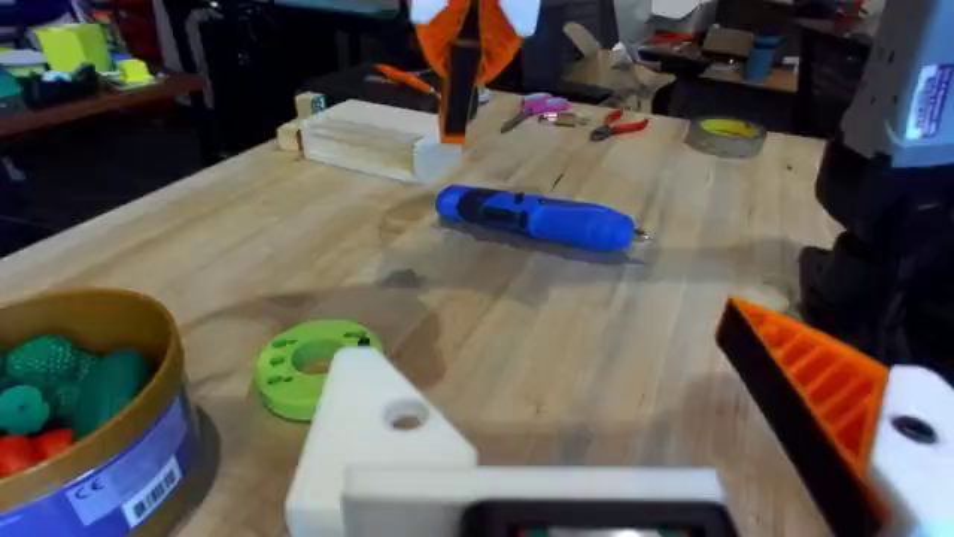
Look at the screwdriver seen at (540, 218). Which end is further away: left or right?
The left end
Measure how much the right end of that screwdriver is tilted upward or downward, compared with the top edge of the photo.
11 degrees downward
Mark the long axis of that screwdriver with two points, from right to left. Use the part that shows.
(648, 238) and (436, 198)
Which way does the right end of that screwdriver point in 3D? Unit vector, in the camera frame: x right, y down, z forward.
x=0.91, y=0.21, z=-0.35
